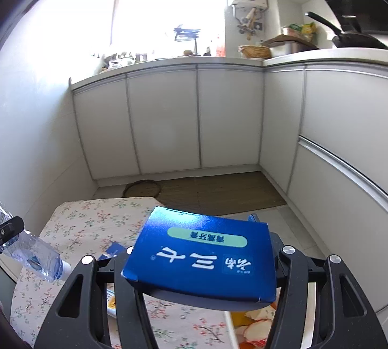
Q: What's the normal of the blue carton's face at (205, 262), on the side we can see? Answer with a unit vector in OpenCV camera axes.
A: x=0.03, y=-0.86, z=-0.50
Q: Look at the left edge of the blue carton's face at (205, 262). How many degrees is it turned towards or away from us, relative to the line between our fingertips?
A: 5° towards us.
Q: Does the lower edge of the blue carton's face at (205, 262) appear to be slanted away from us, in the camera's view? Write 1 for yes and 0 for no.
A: 0
